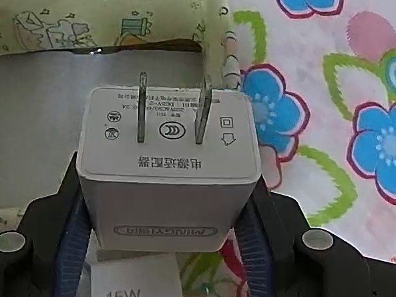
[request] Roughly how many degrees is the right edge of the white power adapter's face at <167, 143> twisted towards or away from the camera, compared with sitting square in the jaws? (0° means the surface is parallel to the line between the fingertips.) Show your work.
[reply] Normal (right, down, forward): x=0.12, y=-0.44, z=-0.89
Line between the fingertips: x=1.00, y=-0.01, z=0.09
Result: 3° away from the camera
